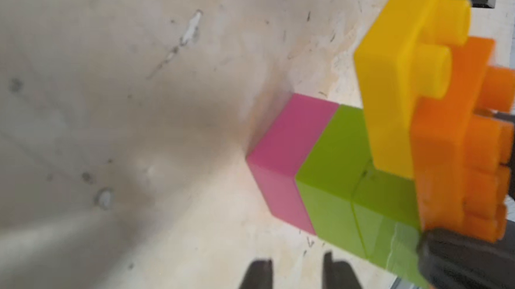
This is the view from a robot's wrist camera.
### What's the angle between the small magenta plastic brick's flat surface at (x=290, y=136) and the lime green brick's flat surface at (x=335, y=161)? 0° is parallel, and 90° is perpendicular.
0 degrees

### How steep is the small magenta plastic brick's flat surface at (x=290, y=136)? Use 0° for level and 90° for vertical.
89 degrees

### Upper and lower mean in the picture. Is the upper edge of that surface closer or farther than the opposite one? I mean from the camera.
farther

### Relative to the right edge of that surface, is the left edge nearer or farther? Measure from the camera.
farther

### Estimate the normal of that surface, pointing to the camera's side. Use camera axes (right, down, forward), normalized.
(-0.33, -0.59, -0.73)

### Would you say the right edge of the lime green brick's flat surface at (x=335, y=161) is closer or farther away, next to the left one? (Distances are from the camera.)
closer

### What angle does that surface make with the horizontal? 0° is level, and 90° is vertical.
89 degrees

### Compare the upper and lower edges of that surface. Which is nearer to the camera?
the lower edge

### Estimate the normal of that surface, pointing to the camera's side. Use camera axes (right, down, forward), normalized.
(-0.34, -0.59, -0.73)

